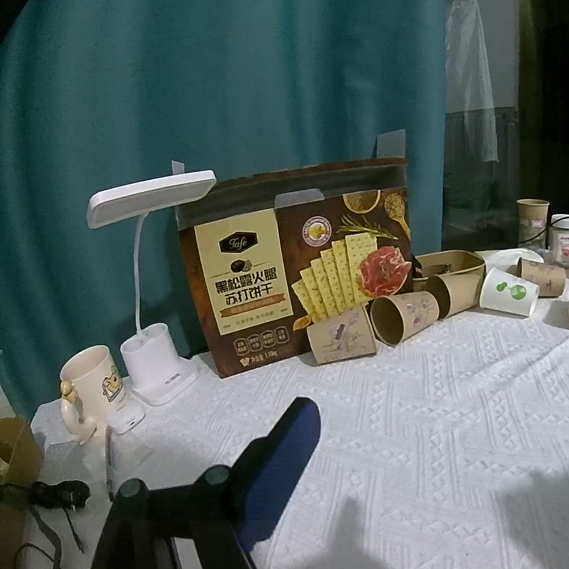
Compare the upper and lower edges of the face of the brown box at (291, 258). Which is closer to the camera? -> The upper edge.
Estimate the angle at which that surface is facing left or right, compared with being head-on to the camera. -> Right by 11 degrees.
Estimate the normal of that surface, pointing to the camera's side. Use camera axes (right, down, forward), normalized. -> x=0.17, y=0.27, z=-0.95
